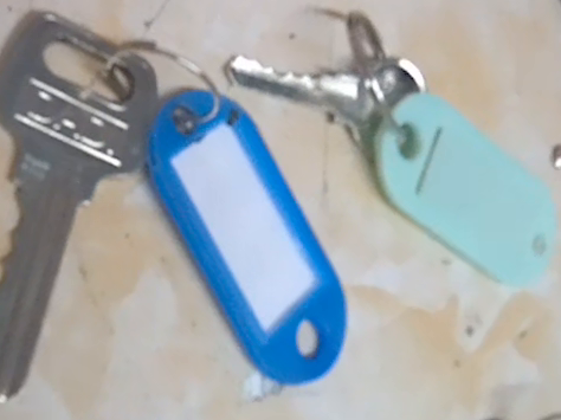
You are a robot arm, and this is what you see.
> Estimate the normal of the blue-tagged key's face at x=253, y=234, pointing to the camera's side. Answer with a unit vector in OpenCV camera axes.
x=0.55, y=-0.19, z=-0.81
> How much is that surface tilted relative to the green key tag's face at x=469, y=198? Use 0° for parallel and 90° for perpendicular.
4°
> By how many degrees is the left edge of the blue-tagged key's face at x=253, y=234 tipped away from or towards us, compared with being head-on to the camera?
32° towards
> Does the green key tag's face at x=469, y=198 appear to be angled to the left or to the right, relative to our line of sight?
right
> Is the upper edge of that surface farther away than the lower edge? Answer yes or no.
yes
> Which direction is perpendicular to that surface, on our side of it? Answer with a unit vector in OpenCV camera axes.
x=0.60, y=-0.17, z=-0.78
